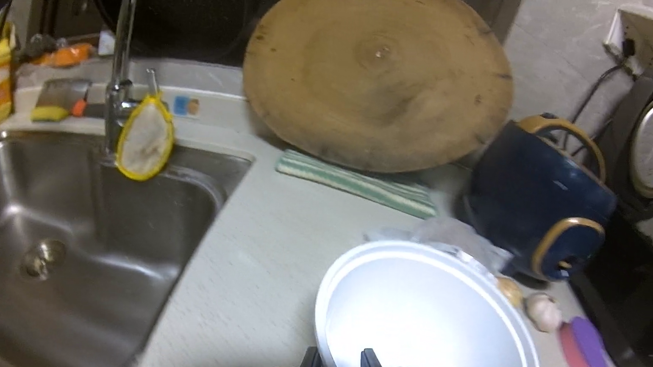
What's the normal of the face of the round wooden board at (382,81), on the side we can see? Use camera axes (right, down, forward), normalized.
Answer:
(-0.11, 0.13, -0.98)
